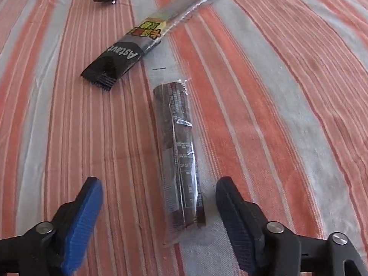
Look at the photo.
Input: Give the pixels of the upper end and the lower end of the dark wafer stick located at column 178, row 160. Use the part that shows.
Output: column 168, row 82 and column 186, row 237
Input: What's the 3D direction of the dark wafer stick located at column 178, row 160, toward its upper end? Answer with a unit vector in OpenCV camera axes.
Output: [-0.12, -0.85, 0.52]
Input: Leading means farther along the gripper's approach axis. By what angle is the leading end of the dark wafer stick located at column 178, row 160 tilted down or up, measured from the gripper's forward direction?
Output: 39° up
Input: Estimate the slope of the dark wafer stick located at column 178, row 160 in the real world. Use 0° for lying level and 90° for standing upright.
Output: 3°
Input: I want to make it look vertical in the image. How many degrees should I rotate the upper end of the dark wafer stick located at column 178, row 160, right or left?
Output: Turn it 7° right
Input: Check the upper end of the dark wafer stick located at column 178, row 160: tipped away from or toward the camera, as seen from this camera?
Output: Away from the camera
